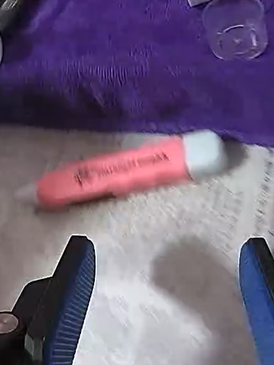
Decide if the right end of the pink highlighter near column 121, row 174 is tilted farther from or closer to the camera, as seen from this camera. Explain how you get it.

Ends: right column 225, row 148; left column 17, row 199
Axis, left to right (right, down, forward): (0.93, -0.22, -0.28)
Result: Closer to the camera.

